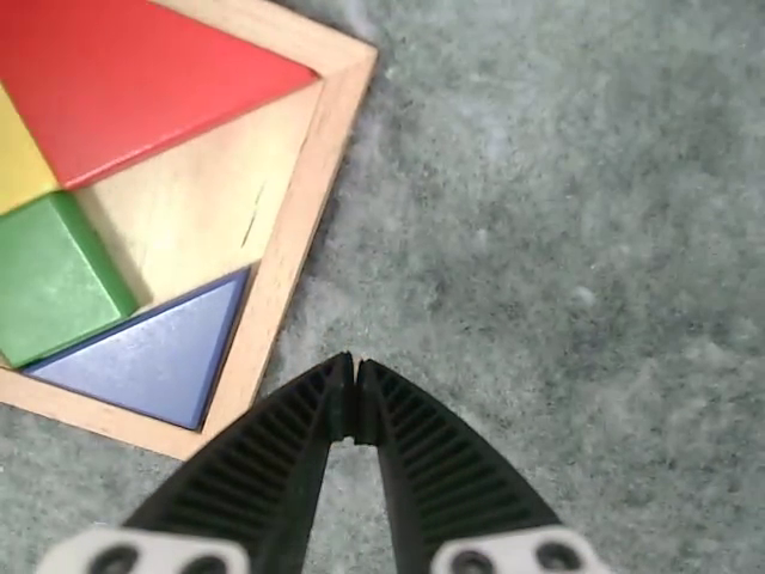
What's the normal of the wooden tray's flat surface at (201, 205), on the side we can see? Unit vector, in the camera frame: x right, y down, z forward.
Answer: x=0.01, y=0.23, z=-0.97
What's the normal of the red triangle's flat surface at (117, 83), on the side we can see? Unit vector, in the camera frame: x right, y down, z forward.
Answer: x=0.01, y=0.21, z=-0.98
